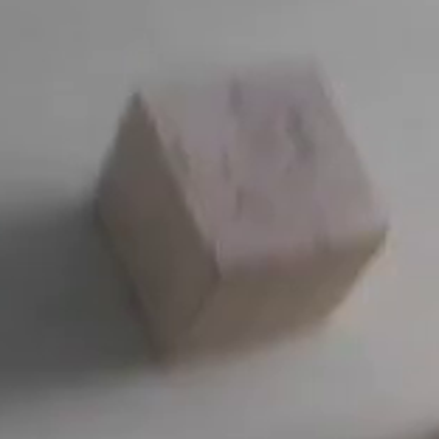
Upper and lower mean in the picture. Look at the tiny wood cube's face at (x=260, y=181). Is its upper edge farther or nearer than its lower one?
farther

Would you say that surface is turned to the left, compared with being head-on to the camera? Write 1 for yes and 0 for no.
0

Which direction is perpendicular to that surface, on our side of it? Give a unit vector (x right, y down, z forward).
[0.27, -0.48, -0.83]

